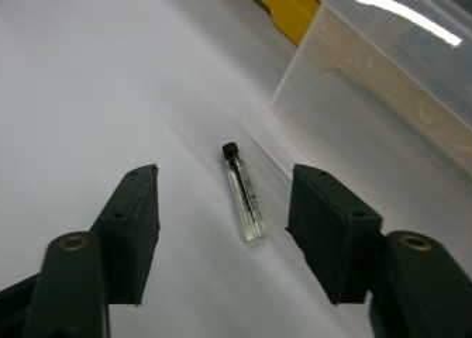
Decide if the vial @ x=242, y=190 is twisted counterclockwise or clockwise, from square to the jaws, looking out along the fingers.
Counterclockwise.
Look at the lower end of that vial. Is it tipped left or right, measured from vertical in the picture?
Right.
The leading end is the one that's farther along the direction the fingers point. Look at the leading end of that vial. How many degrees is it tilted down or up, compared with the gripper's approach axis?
Up by 49 deg.
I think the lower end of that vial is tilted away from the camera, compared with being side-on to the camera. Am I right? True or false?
False.
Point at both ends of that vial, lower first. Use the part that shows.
x=257, y=239 and x=228, y=143
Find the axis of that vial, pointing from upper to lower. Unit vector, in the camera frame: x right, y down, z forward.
[0.27, 0.89, -0.35]
